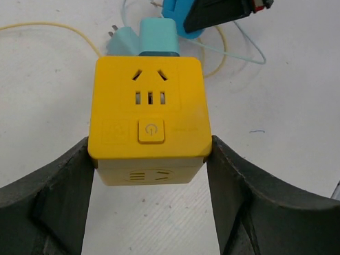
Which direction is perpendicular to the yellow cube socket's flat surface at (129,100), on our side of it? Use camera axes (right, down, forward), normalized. (0.12, -0.32, -0.94)
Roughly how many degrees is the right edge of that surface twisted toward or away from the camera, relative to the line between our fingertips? 6 deg away.
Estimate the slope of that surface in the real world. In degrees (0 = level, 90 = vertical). 9 deg.
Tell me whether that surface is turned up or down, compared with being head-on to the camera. Up.
